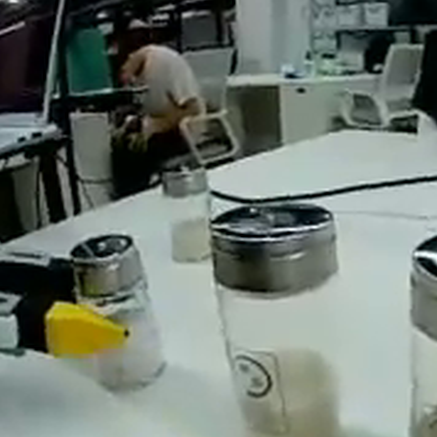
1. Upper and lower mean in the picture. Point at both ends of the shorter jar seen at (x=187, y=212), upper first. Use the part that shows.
(x=183, y=163) and (x=193, y=262)
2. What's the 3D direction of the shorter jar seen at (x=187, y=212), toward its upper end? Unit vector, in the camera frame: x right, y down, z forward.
x=-0.09, y=-0.96, z=-0.25
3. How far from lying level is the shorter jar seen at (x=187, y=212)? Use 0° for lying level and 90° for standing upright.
87°
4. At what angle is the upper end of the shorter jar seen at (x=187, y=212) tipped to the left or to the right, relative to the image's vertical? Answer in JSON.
{"direction": "left", "degrees": 6}
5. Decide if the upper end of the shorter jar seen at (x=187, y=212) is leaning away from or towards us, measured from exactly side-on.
Towards
